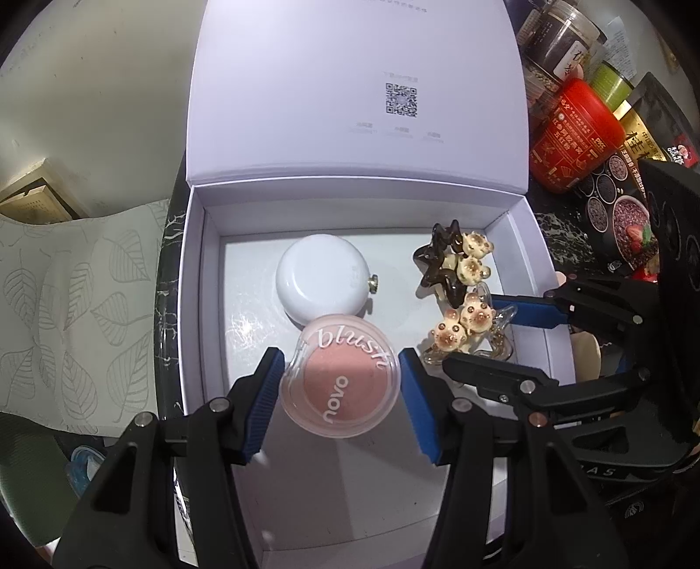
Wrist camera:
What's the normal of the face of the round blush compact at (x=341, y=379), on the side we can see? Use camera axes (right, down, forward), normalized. [0.21, -0.33, -0.92]
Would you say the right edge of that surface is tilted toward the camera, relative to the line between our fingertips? No.
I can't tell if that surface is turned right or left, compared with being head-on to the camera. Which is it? Right.
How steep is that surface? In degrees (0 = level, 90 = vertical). 2°.
